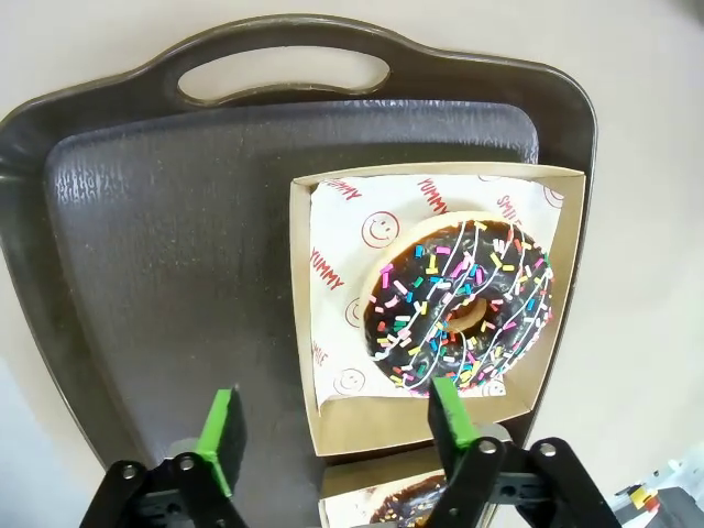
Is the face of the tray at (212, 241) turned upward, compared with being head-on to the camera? nope
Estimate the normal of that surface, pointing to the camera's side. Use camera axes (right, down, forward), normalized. (0.20, 0.41, -0.89)
